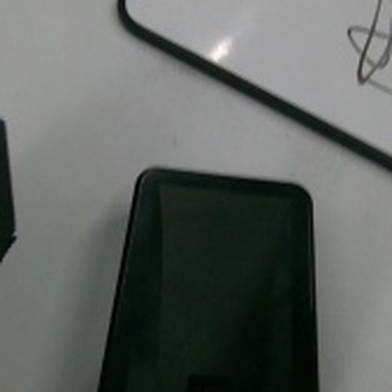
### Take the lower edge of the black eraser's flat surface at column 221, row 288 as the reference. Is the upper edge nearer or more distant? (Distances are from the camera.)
more distant

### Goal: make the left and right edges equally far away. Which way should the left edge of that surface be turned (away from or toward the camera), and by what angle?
turn it away from the camera by 4 degrees

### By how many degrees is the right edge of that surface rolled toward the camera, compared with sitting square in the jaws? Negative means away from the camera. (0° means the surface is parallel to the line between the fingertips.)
1

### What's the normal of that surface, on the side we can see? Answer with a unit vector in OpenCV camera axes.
x=0.02, y=-0.39, z=-0.92

